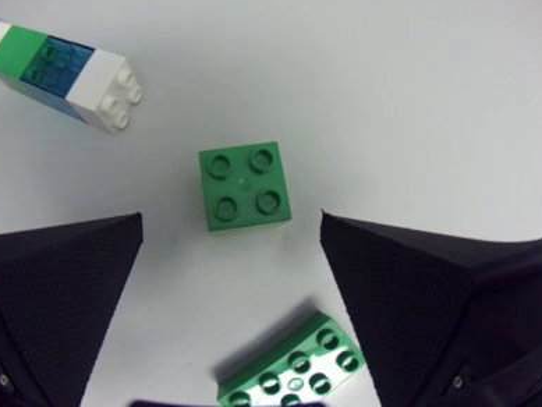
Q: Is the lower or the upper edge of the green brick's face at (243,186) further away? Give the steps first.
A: Normal (right, down, forward): x=0.11, y=-0.19, z=-0.98
Result: Upper
